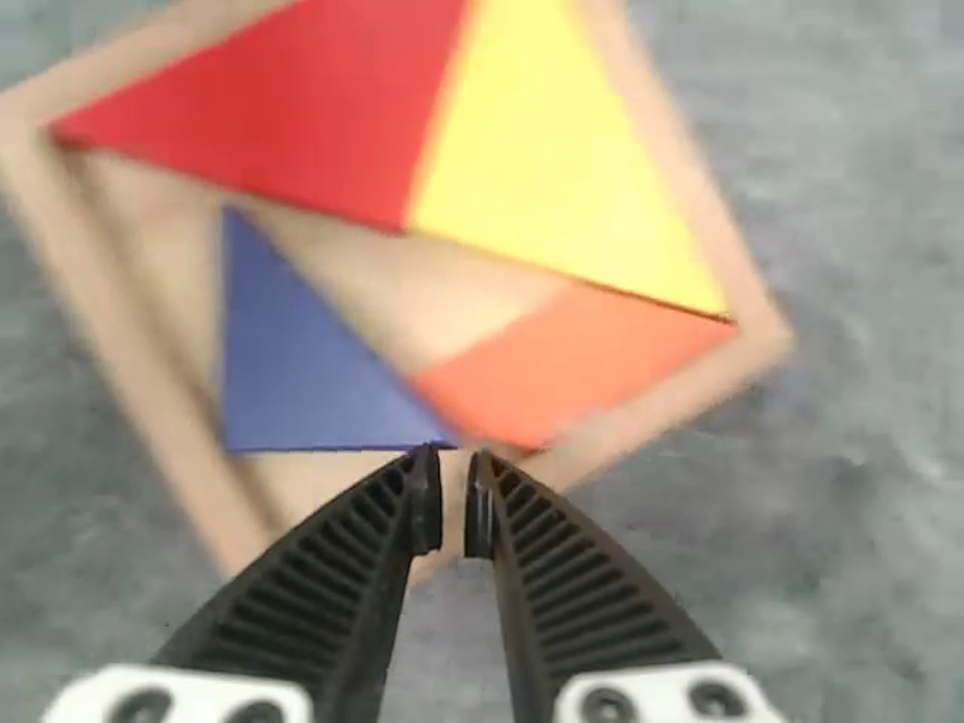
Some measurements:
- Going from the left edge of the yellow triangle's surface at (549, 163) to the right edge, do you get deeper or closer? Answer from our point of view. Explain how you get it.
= Normal (right, down, forward): (0.11, 0.01, -0.99)
Result: deeper
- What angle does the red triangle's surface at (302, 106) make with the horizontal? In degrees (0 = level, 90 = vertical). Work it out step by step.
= Normal (right, down, forward): (0.10, 0.02, -0.99)
Up: (0.09, 0.00, -1.00)
Result: 1 degree
